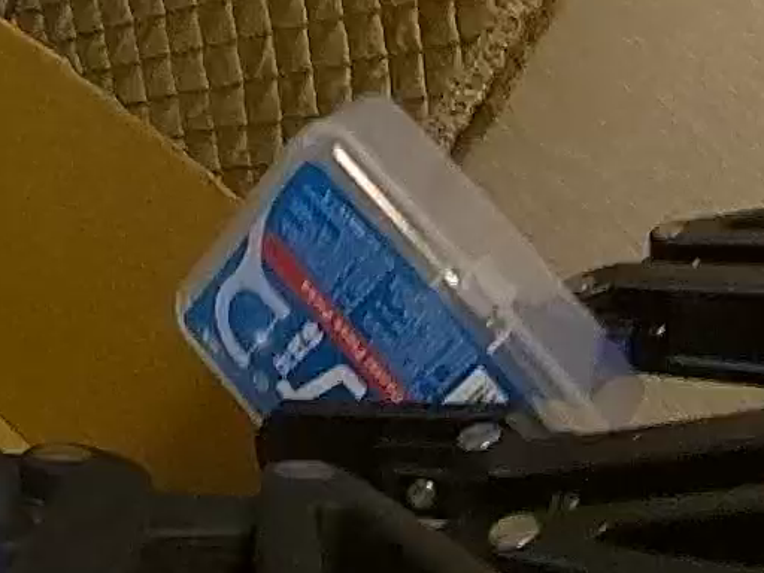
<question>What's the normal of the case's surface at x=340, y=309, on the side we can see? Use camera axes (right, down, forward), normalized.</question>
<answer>(-0.38, 0.33, -0.86)</answer>
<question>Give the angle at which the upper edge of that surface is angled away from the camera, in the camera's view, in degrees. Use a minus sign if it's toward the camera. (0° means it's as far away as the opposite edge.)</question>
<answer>-22</answer>
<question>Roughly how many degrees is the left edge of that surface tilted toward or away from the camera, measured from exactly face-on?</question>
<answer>26° away from the camera</answer>
